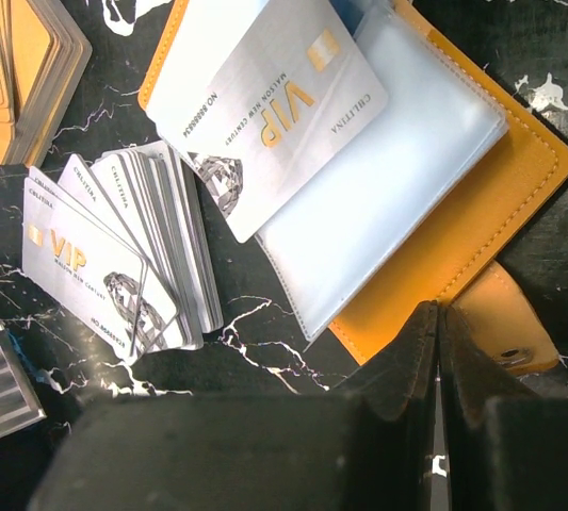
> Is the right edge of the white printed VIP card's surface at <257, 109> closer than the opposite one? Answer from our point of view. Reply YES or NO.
YES
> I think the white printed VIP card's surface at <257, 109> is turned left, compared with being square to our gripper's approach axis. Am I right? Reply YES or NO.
YES
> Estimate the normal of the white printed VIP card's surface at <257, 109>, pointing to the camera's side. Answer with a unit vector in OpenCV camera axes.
x=-0.72, y=0.19, z=-0.67
